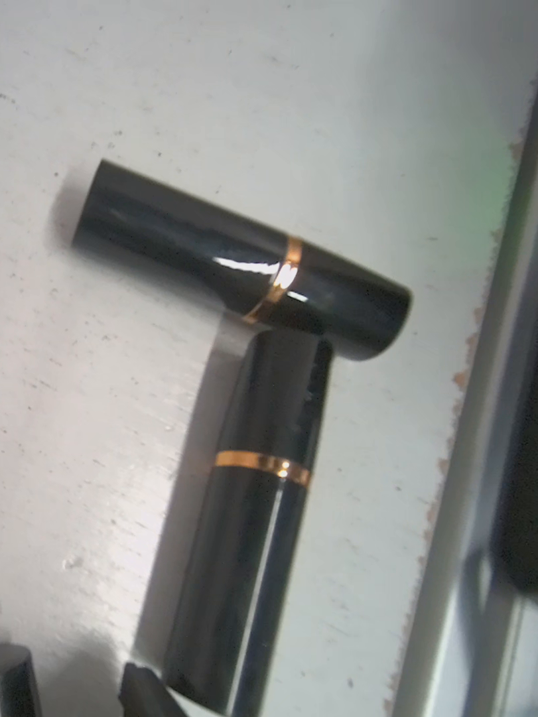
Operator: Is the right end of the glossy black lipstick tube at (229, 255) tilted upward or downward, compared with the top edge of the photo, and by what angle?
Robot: down by 25 degrees
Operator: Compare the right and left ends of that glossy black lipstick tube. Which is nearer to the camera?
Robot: left
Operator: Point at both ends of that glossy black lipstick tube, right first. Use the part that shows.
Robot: (398, 334) and (88, 191)
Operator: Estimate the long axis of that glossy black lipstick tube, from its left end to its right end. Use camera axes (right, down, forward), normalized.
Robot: x=0.81, y=0.44, z=0.39
